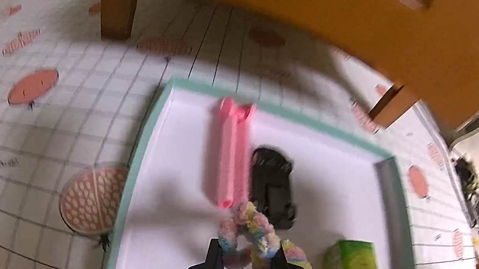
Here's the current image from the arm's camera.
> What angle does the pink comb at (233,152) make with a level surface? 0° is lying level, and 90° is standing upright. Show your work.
Ends: upper (234,97); lower (233,208)
Axis, lower to upper (right, down, forward): [0.00, -0.79, 0.62]
Up: [0.31, -0.59, -0.75]
Result: 0°
